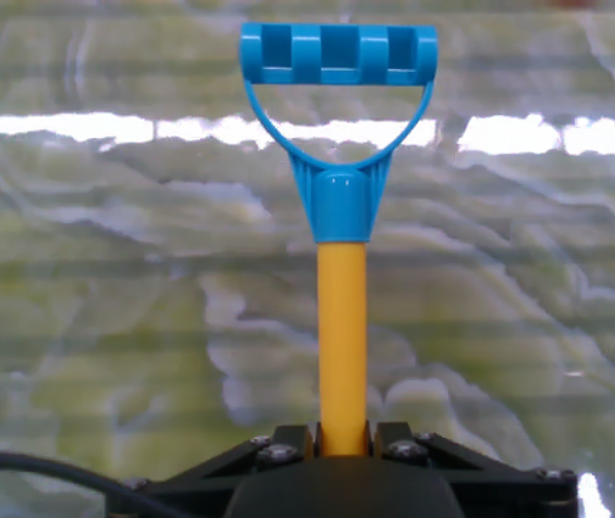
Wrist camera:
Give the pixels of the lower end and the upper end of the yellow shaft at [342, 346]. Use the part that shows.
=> [344, 454] and [341, 243]
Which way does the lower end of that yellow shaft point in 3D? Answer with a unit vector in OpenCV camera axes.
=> (0.01, 1.00, -0.05)
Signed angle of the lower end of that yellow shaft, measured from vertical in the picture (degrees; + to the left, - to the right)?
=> -1
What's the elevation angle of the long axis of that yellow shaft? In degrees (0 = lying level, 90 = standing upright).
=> 13°
